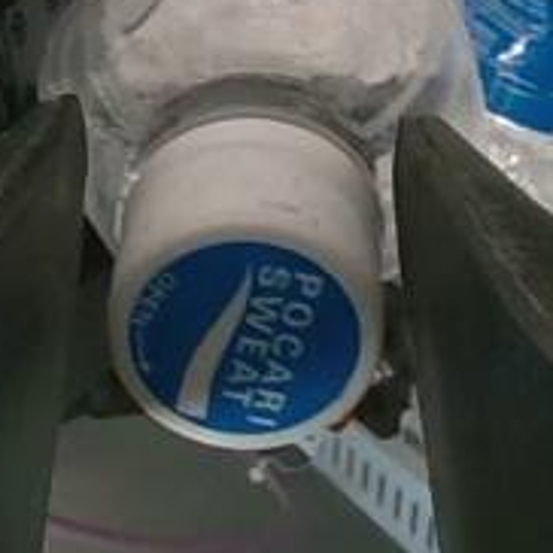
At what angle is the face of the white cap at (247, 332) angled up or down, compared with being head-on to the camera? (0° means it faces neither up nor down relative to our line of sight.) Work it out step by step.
Normal (right, down, forward): x=-0.04, y=0.51, z=-0.86
Result: 34° down

